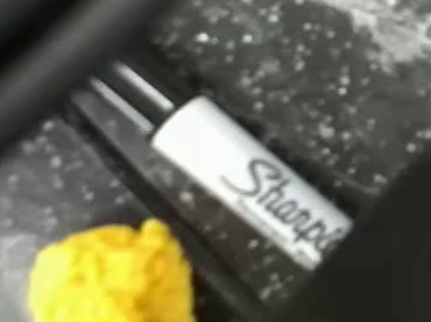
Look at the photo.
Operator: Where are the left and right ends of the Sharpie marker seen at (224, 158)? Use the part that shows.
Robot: (108, 64) and (333, 247)
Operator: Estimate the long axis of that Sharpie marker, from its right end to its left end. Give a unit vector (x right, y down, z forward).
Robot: (-0.72, -0.66, 0.21)
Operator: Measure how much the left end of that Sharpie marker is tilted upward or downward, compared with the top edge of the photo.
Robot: upward by 39°
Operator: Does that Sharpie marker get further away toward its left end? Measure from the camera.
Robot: yes
